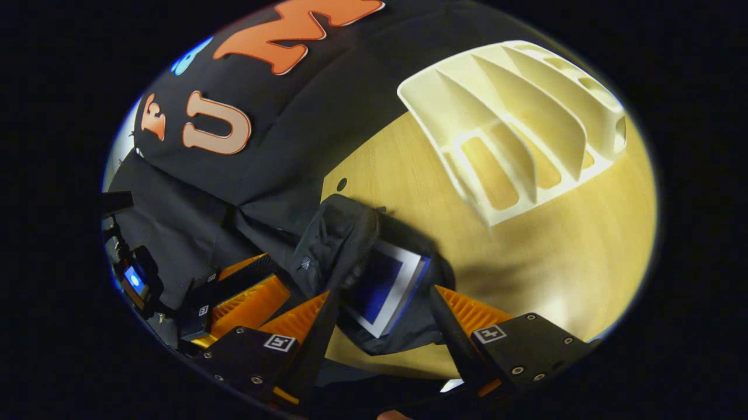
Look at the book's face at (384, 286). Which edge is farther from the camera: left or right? The left edge
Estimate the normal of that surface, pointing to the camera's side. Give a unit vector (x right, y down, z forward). x=-0.69, y=-0.26, z=-0.67
